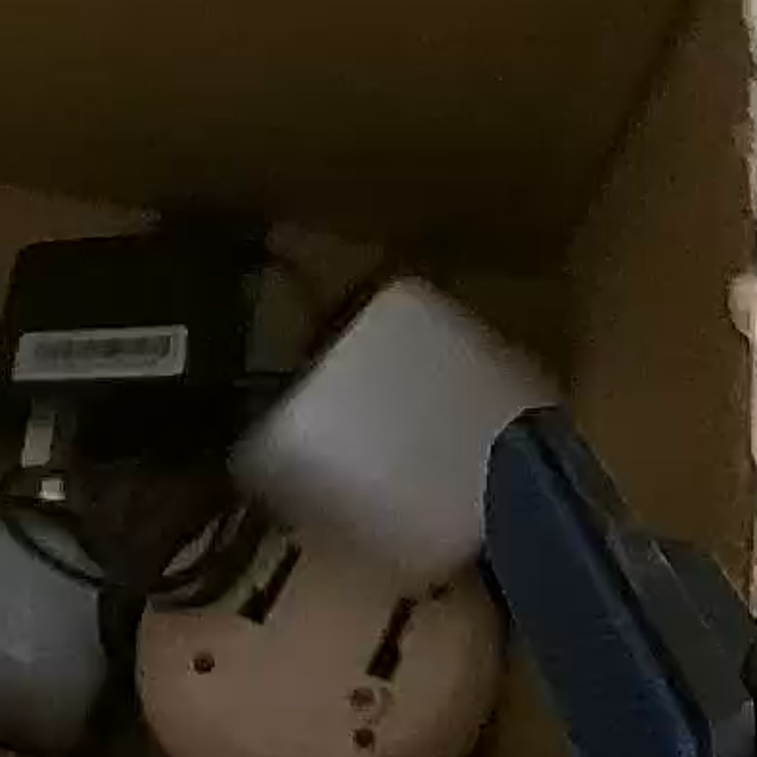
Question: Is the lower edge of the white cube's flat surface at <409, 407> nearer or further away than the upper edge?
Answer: nearer

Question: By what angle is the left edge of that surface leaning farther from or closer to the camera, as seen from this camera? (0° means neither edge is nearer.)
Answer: closer by 16°

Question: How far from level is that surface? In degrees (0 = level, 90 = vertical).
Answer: 10°

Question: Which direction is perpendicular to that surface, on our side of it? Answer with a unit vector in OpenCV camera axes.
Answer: (0.24, -0.33, -0.91)

